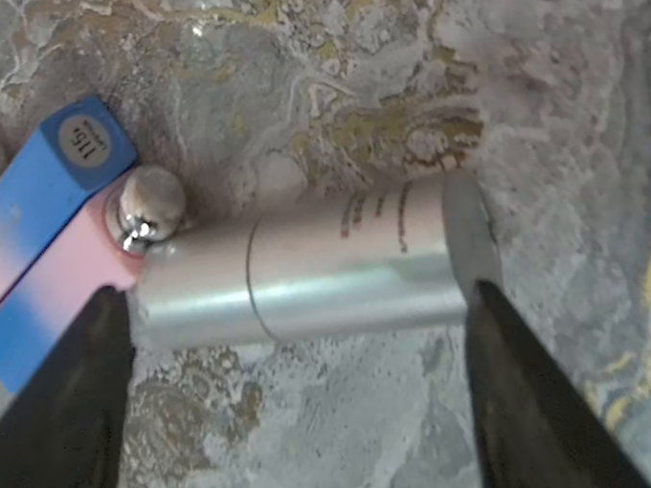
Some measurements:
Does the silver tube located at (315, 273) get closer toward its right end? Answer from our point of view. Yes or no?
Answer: yes
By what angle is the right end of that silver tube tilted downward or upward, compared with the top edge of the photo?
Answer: 8° upward
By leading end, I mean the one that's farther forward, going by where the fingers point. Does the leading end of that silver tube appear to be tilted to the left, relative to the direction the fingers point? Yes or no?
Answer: yes
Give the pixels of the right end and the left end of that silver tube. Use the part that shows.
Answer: (496, 247) and (131, 298)
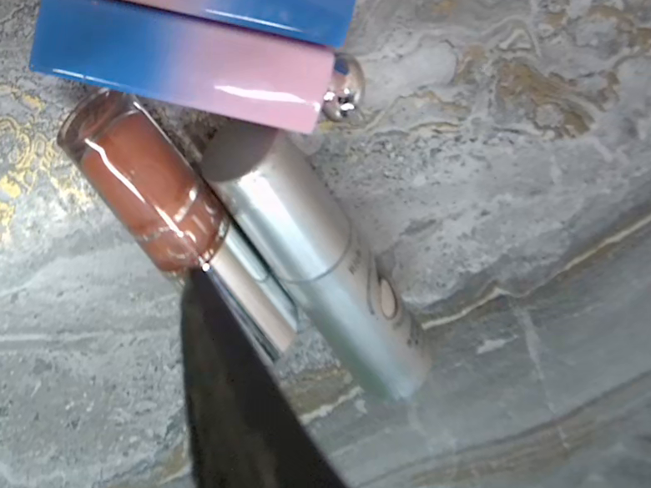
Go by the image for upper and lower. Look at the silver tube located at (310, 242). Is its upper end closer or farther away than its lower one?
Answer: closer
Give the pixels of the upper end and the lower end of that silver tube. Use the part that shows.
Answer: (228, 124) and (413, 392)
